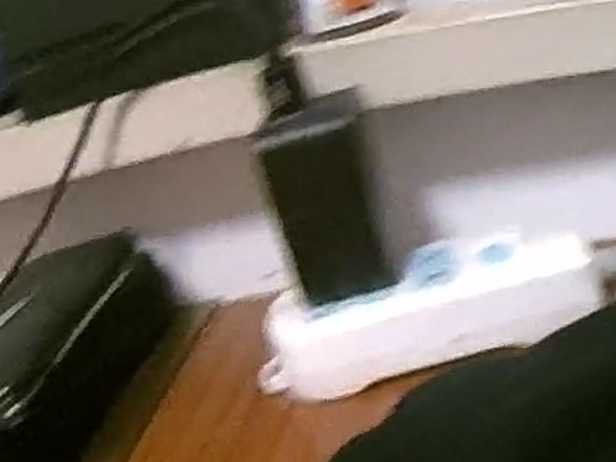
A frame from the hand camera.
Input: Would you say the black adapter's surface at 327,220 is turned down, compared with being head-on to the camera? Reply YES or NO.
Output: YES
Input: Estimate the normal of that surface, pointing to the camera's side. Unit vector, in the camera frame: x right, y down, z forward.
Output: [-0.10, 0.38, -0.92]
